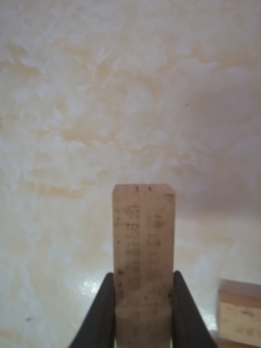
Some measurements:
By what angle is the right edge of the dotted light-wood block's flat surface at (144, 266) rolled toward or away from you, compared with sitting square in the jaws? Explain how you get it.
Normal (right, down, forward): [0.00, 0.07, -1.00]
Line between the fingertips: [1.00, 0.01, -0.04]
Result: Away by 3°
